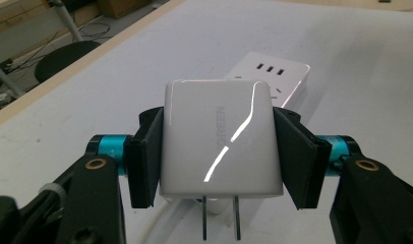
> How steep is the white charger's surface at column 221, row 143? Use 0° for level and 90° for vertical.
24°.
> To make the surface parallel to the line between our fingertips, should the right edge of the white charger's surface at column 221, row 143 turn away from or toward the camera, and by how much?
0°.
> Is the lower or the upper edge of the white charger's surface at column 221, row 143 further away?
The upper edge.
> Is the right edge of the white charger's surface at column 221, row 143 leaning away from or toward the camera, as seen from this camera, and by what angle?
Away from the camera by 6°.
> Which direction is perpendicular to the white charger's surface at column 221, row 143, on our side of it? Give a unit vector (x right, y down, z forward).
[0.04, -0.35, -0.94]
